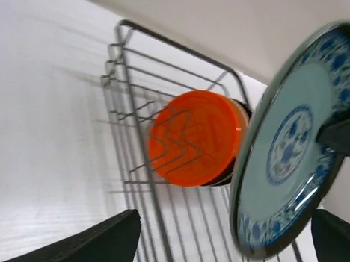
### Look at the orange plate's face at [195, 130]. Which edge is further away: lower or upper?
Upper

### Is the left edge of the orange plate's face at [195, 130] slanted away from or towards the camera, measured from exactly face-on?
Away

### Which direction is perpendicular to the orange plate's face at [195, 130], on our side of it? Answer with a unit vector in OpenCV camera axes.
[-0.49, -0.28, -0.82]

